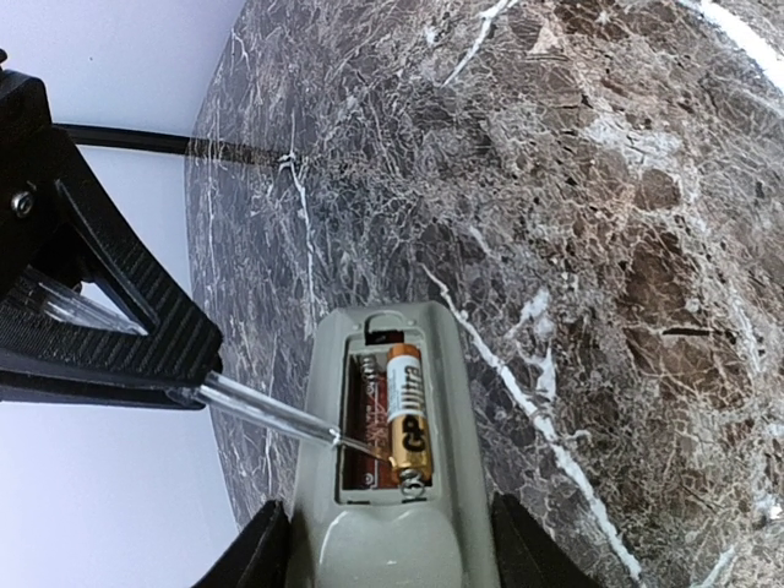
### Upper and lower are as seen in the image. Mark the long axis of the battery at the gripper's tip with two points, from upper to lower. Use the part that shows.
403,343 and 412,491

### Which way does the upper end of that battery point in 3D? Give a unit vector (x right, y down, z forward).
x=-0.03, y=-0.64, z=0.76

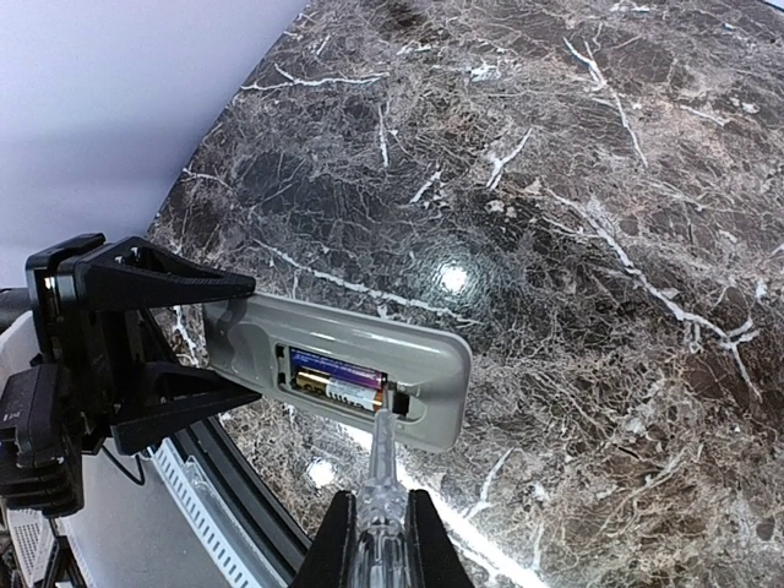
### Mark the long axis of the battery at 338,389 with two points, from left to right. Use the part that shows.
295,374 and 382,403

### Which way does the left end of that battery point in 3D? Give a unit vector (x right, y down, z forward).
x=-0.91, y=-0.19, z=0.37

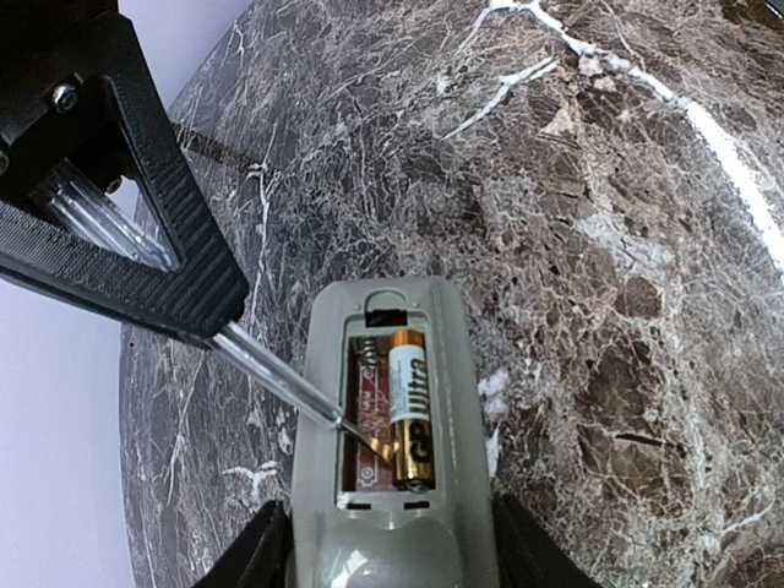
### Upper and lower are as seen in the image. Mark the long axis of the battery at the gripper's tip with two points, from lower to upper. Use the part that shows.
413,491 and 406,329

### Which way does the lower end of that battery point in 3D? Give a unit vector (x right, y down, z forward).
x=0.03, y=0.78, z=-0.63

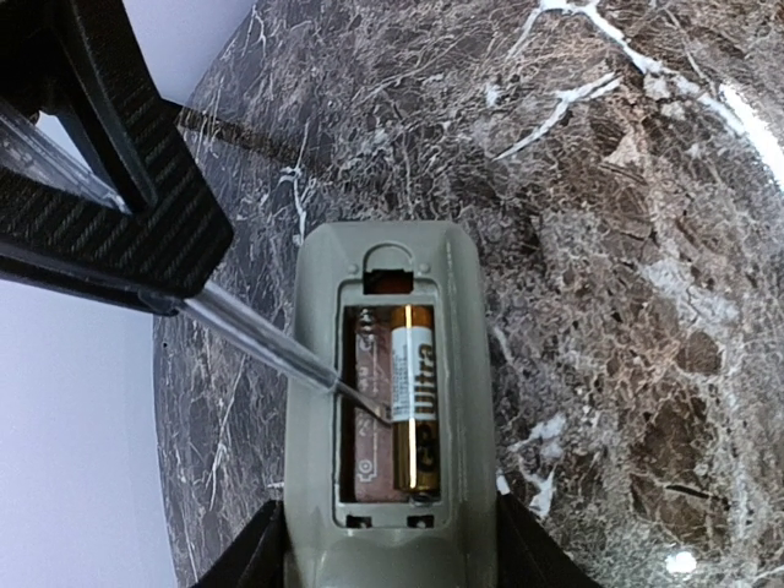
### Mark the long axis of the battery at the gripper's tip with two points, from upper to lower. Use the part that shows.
410,306 and 419,500

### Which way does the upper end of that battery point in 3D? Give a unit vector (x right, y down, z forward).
x=-0.04, y=-0.92, z=0.38

